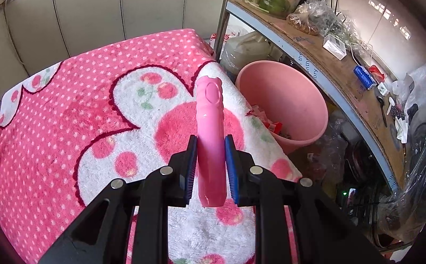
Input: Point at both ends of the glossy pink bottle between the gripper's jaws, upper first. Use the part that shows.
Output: (210, 76) and (212, 207)
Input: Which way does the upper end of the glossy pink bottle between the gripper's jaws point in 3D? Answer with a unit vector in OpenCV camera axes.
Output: (-0.02, -0.97, 0.26)
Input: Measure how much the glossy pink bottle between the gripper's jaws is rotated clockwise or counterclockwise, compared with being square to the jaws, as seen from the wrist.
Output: 1° counterclockwise
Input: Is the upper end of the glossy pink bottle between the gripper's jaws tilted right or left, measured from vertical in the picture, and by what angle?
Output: 1° left
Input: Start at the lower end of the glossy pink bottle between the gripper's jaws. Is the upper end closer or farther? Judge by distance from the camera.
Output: farther
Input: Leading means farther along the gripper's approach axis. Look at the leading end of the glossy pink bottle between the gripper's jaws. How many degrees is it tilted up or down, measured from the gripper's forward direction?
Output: 48° up
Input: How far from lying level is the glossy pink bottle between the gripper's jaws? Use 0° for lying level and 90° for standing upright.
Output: 14°
